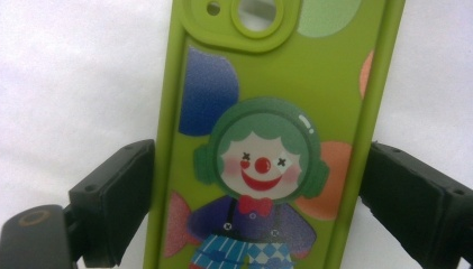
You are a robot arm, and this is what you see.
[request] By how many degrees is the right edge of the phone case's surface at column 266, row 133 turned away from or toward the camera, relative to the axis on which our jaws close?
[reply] 0°
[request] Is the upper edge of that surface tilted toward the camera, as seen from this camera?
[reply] Yes
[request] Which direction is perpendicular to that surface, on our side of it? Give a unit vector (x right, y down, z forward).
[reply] (0.01, 0.16, -0.99)
